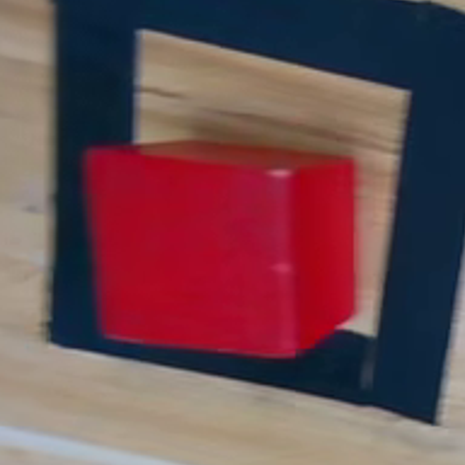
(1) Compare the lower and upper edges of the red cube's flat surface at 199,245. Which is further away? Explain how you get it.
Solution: Normal (right, down, forward): (-0.41, 0.21, -0.89)
Result: the lower edge
